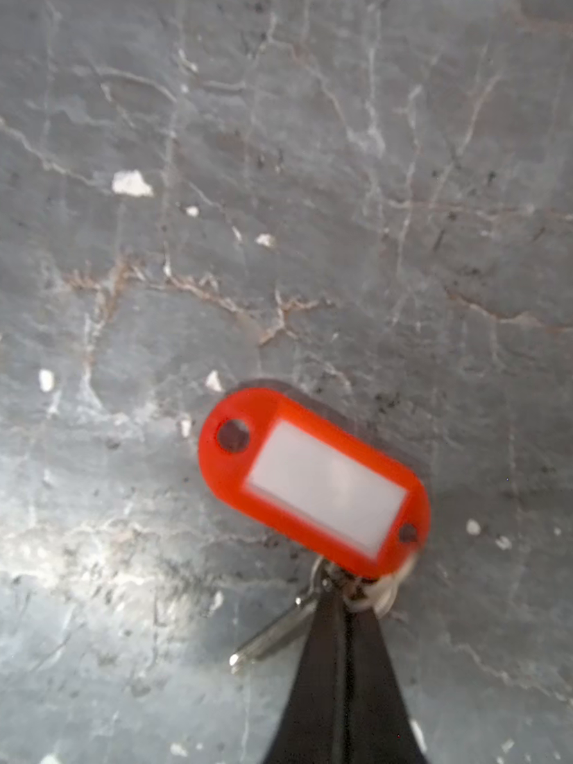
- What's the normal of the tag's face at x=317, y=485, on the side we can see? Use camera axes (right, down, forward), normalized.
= x=-0.07, y=0.13, z=-0.99
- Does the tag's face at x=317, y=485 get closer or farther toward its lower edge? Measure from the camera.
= Farther.
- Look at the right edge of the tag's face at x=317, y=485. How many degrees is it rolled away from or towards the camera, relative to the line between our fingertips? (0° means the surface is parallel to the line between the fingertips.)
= 3° away.
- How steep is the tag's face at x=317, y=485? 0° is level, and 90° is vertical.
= 3°.
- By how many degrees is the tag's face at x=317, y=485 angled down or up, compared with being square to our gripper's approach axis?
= 23° up.
